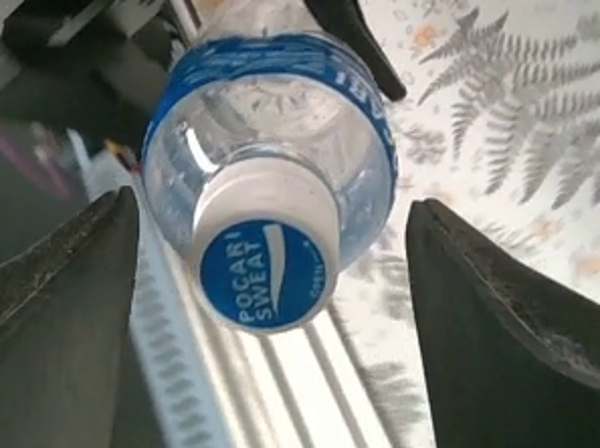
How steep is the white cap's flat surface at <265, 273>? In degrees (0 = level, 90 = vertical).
44 degrees.
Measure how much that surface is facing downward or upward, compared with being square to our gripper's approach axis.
34 degrees upward.
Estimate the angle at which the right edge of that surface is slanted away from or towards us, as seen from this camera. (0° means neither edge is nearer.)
3 degrees towards us.
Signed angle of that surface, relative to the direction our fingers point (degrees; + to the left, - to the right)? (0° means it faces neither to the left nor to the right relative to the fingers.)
2
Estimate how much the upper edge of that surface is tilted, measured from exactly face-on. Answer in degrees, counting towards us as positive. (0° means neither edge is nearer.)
28
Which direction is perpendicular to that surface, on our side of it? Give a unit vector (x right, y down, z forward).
(0.00, 0.41, -0.91)
